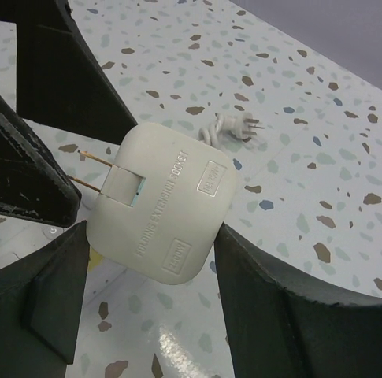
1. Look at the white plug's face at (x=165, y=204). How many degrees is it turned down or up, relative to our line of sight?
up by 2°
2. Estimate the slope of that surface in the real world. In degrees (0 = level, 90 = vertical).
28°
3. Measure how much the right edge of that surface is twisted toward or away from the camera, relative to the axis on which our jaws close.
toward the camera by 1°
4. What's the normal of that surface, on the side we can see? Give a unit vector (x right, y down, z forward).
(0.09, -0.08, -0.99)
